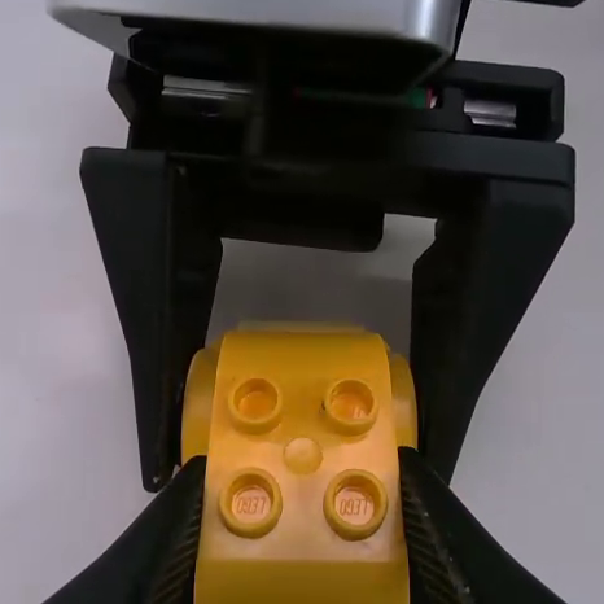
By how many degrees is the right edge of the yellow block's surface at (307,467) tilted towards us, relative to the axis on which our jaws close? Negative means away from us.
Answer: -2
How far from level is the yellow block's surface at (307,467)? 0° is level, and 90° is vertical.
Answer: 3°
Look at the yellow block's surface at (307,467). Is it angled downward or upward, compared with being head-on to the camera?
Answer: up
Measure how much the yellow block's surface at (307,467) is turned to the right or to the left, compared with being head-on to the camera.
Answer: right by 3°
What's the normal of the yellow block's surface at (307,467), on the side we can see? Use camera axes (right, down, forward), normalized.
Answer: (0.03, -0.52, -0.85)
